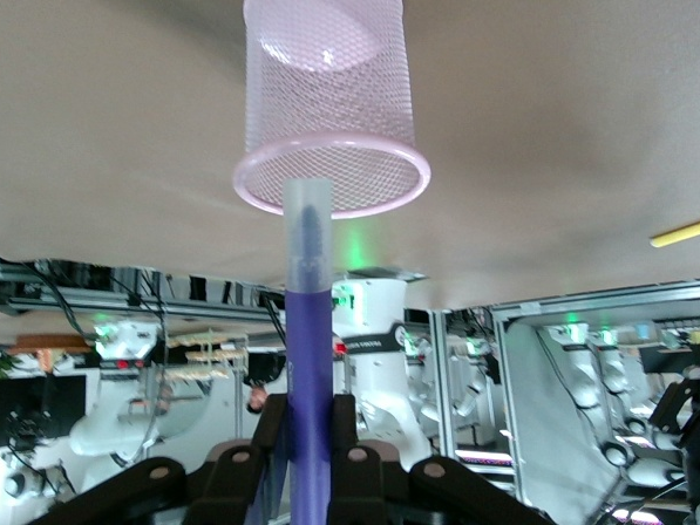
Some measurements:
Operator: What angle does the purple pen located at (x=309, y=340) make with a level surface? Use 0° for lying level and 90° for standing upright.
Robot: 71 degrees
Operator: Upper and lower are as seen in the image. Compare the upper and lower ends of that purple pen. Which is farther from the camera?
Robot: lower
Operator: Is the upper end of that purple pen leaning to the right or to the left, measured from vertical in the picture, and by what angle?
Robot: 1 degree left
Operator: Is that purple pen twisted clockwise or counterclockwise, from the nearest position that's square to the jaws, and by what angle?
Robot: 0 degrees
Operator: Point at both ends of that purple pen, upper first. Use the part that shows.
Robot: (x=306, y=178) and (x=313, y=524)
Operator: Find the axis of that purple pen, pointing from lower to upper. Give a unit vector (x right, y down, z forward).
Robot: (-0.01, -1.00, -0.10)
